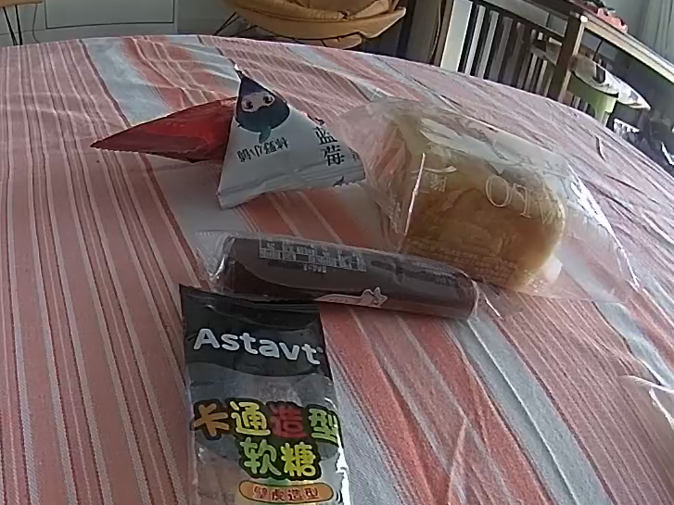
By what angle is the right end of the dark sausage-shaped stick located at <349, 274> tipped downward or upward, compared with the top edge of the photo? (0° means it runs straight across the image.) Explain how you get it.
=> Ends: right <477, 296>; left <218, 260>
Result: down by 8°
